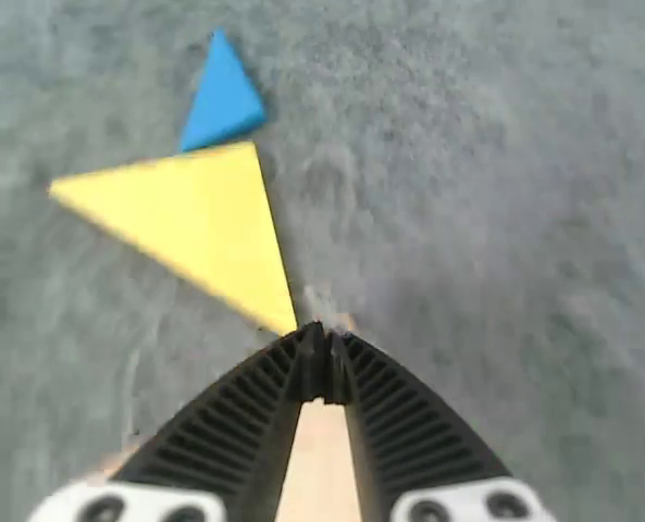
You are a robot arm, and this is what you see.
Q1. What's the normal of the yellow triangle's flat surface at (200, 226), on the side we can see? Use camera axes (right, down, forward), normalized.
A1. x=0.06, y=-0.07, z=-1.00

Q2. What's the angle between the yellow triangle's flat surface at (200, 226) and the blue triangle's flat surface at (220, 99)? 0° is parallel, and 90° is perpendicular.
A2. 4 degrees.

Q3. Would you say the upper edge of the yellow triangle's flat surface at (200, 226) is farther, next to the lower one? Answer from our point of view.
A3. Yes.

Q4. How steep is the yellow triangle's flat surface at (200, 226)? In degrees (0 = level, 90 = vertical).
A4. 2 degrees.

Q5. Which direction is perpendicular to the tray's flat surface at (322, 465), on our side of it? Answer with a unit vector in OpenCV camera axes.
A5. x=0.03, y=-0.05, z=-1.00

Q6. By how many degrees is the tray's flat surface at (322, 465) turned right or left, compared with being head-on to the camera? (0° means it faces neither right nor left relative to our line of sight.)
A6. 2 degrees right.

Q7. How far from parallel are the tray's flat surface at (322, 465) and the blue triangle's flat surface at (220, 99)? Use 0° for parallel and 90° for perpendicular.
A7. 5 degrees.

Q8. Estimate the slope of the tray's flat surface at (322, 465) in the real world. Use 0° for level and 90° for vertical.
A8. 3 degrees.

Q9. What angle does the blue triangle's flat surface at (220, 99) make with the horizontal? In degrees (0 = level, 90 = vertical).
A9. 2 degrees.

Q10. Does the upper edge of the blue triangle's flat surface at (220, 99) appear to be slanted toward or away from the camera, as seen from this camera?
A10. Away.

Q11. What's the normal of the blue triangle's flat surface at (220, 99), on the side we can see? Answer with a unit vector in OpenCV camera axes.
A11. x=0.05, y=-0.14, z=-0.99

